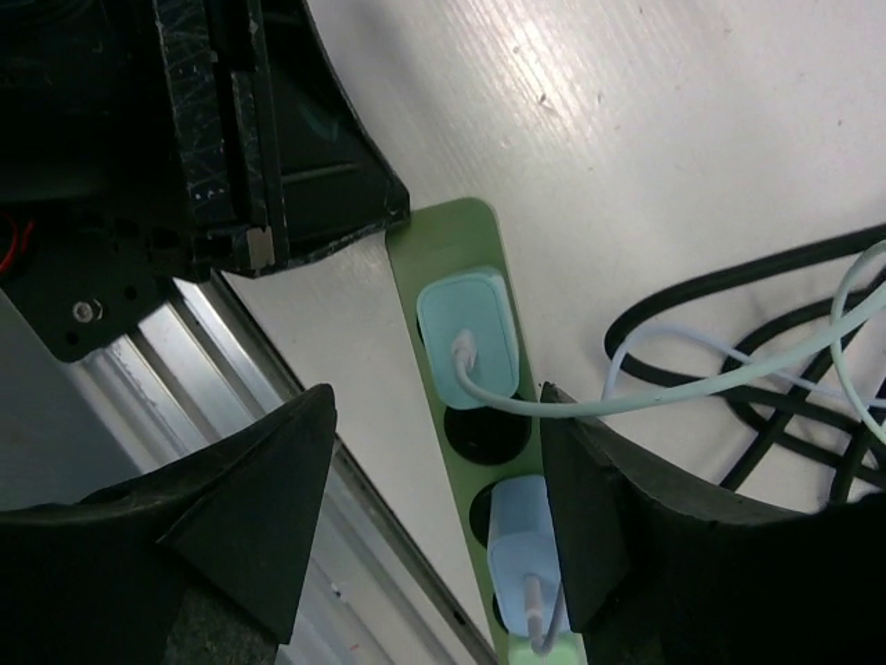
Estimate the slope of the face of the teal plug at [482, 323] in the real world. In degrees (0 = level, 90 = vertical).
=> 3°
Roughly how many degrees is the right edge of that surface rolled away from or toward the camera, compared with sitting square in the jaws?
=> 3° toward
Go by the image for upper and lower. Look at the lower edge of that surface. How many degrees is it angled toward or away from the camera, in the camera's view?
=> 9° away
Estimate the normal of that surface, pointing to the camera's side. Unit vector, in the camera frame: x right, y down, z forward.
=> [-0.09, 0.17, -0.98]
